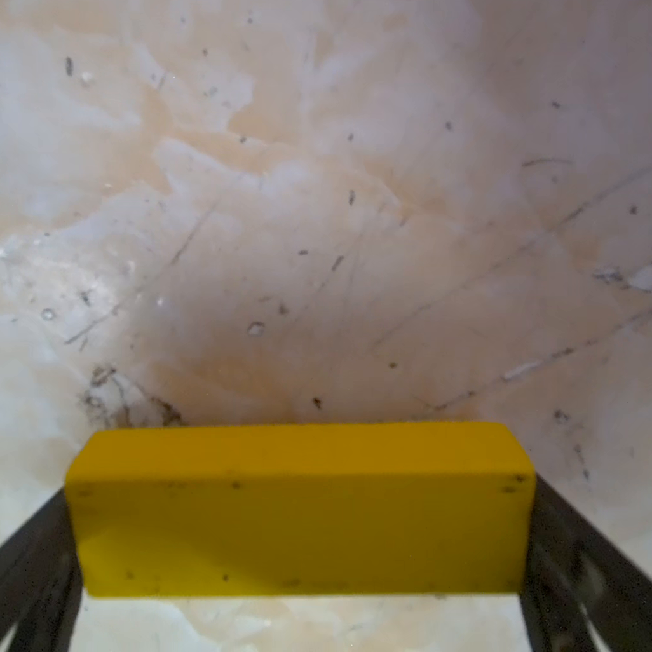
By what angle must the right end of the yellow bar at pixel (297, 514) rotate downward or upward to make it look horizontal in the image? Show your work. Ends: right (544, 515); left (59, 513)
Result: 0°
